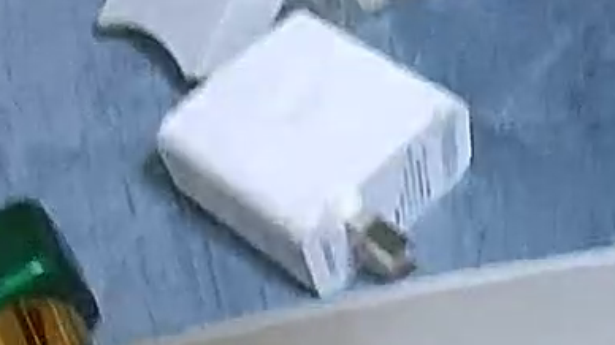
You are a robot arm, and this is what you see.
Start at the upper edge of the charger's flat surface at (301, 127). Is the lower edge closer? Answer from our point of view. Yes
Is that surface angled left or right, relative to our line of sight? Left
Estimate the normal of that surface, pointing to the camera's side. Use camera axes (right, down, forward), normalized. x=-0.19, y=-0.59, z=-0.78
